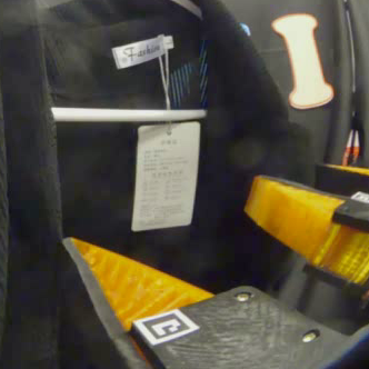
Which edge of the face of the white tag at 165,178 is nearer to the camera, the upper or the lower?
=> Upper
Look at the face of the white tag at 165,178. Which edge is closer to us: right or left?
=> Left
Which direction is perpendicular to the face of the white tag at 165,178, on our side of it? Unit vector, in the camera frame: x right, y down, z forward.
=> (0.36, 0.31, -0.88)
